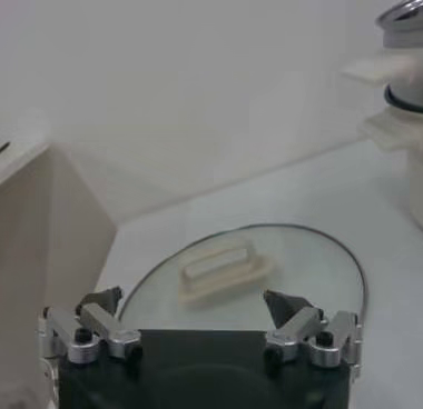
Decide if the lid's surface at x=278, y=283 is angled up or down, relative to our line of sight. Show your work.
Normal (right, down, forward): (-0.30, -0.85, -0.43)
Result: up
